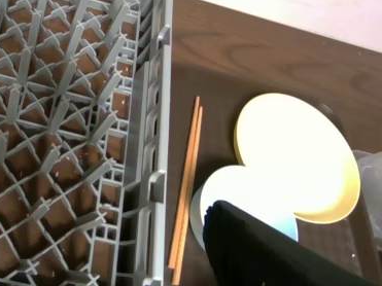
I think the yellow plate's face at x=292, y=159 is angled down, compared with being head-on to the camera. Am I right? No.
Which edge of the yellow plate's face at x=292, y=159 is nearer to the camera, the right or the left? Left.
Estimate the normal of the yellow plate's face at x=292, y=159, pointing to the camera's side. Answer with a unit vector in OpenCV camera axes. (0.48, -0.32, -0.82)
